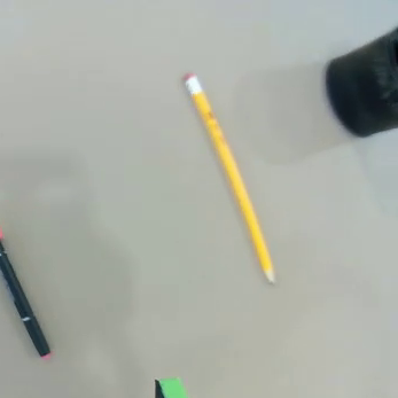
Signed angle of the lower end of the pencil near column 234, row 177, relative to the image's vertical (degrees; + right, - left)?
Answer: 22
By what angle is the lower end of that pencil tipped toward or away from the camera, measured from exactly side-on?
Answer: 4° away
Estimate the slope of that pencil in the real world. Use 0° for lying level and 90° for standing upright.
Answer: 0°
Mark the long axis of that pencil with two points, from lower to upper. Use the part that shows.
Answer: column 272, row 283 and column 186, row 74
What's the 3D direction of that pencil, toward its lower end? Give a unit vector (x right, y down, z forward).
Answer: [0.38, 0.92, 0.08]
